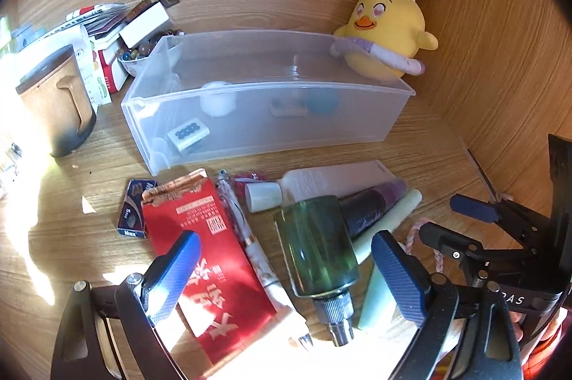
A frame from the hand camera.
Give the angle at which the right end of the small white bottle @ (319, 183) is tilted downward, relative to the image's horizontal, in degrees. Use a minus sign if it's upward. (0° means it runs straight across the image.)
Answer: -11
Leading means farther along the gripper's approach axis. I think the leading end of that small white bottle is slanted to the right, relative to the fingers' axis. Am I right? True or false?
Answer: True
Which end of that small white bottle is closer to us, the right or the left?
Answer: Left
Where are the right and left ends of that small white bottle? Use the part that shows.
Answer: (392, 168) and (245, 197)
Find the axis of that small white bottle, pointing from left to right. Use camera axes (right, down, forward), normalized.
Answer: [0.91, -0.17, 0.38]
